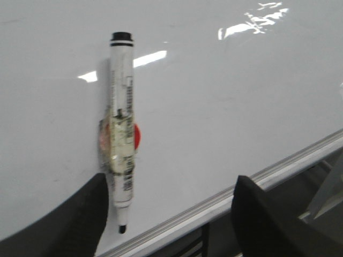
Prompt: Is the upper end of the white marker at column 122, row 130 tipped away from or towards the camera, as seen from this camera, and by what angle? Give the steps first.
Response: Ends: upper column 121, row 32; lower column 122, row 233
Axis, lower to upper (right, down, forward): (0.01, -1.00, -0.10)
Result: Towards by 7°

